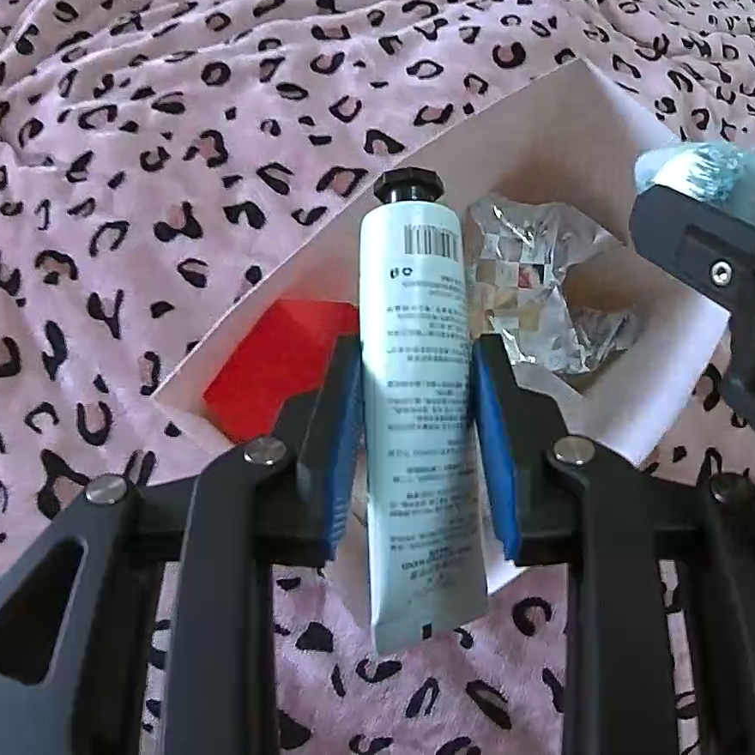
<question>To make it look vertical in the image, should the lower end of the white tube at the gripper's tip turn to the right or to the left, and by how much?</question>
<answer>turn it 3° to the left</answer>
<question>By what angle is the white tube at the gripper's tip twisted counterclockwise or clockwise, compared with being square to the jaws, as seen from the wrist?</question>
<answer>4° counterclockwise</answer>
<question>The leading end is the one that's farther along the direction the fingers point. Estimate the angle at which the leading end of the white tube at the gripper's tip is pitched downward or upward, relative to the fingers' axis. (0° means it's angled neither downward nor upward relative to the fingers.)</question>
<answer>56° upward</answer>
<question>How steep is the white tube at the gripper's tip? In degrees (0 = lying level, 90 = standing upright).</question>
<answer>12°</answer>
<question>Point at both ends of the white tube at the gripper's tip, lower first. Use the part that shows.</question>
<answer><431, 651> and <403, 169></answer>
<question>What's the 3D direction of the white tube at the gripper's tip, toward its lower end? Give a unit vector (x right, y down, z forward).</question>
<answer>[0.04, 1.00, -0.02]</answer>
